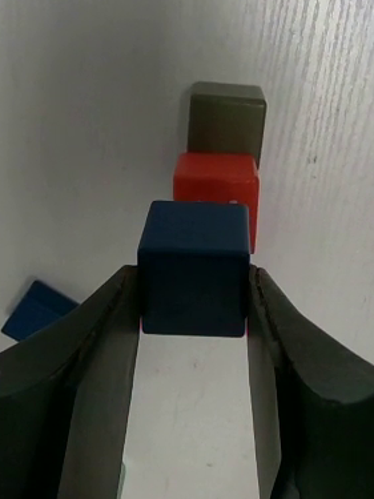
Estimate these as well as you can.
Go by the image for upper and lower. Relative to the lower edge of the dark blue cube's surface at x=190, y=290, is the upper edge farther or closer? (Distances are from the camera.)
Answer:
Closer
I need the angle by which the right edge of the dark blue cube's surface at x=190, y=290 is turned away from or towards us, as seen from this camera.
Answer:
Towards by 2°
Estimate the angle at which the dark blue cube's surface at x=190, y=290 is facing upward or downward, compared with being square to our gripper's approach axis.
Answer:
Up by 23°
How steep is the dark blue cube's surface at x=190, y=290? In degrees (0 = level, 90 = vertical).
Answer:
3°
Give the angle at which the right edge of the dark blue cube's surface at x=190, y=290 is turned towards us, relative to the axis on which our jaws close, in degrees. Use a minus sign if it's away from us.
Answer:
-1
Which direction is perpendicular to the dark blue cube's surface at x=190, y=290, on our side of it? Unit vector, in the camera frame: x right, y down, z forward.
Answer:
[-0.04, 0.51, -0.86]
